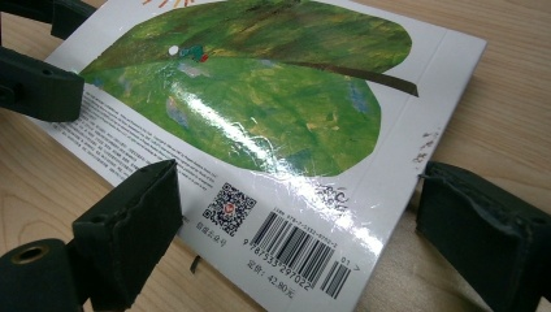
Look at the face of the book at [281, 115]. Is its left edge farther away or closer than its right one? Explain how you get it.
Normal (right, down, forward): [-0.16, -0.41, -0.90]
Result: Farther away
